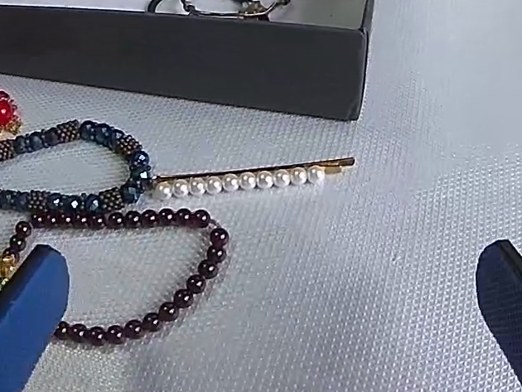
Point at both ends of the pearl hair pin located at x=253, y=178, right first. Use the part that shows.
x=355, y=166 and x=151, y=189
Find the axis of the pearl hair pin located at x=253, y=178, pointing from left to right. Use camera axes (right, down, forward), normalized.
[0.99, -0.11, 0.02]
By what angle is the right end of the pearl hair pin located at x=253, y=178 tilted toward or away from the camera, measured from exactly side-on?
0 degrees
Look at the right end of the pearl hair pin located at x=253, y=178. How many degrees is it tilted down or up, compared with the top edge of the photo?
6 degrees up
